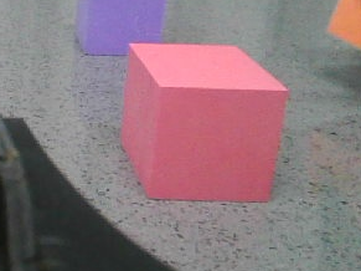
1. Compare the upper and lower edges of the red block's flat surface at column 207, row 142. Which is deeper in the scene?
the lower edge
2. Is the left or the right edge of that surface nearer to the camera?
the left edge
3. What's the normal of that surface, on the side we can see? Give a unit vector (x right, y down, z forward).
[0.28, 0.47, -0.84]
